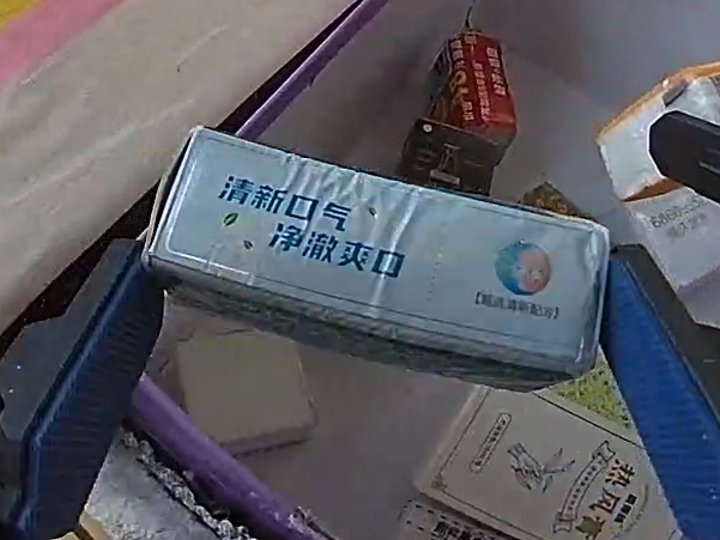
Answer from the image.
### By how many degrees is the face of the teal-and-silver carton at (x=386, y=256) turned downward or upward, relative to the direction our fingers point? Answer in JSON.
{"direction": "up", "degrees": 42}

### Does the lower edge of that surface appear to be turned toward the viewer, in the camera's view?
Yes

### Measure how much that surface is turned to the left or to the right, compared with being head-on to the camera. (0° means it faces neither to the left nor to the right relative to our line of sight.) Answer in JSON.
{"direction": "right", "degrees": 4}

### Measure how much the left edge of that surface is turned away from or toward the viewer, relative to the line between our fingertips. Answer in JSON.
{"direction": "toward", "degrees": 2}

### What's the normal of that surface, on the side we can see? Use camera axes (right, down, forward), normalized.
(0.03, -0.17, -0.99)

